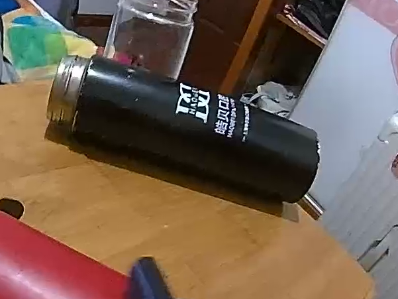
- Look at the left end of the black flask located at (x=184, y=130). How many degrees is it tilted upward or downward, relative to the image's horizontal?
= Upward by 19°.
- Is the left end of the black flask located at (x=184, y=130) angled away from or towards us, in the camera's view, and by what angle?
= Towards us by 13°.
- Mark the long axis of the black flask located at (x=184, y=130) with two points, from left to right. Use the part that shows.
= (x=51, y=87) and (x=315, y=179)
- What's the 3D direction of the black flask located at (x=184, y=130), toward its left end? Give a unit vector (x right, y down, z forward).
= x=-0.92, y=-0.31, z=-0.25
